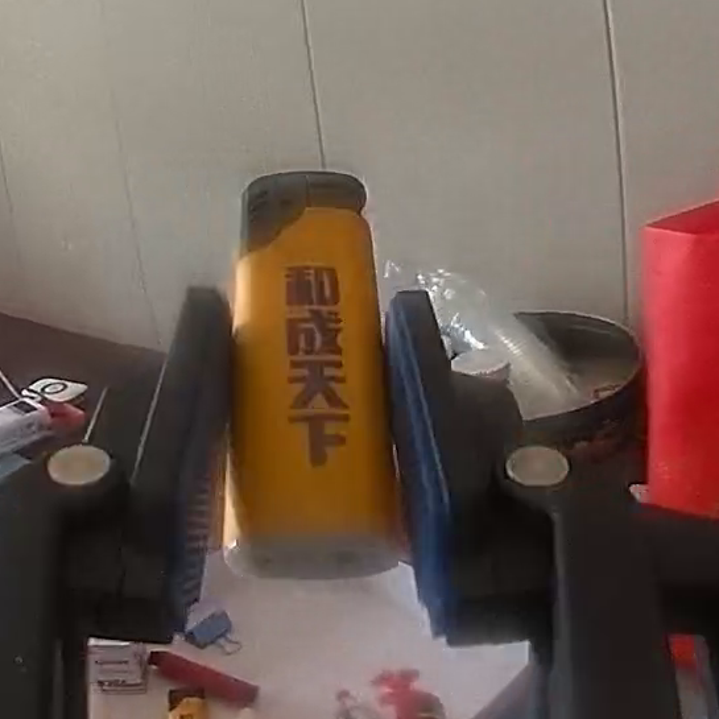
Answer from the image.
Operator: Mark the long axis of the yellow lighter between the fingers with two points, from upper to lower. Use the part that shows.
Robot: (307, 172) and (307, 578)
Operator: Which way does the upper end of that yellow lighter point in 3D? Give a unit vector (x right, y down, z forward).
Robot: [-0.04, -0.89, 0.45]
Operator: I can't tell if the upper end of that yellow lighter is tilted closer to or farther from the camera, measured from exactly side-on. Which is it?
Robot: Farther.
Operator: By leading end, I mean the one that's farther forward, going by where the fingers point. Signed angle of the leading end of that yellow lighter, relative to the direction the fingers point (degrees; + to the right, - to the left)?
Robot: 0
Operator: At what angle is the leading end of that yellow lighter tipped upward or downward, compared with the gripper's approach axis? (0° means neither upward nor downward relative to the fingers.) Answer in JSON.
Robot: {"direction": "up", "degrees": 30}
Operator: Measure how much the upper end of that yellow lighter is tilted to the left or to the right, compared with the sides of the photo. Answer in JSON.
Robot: {"direction": "none", "degrees": 0}
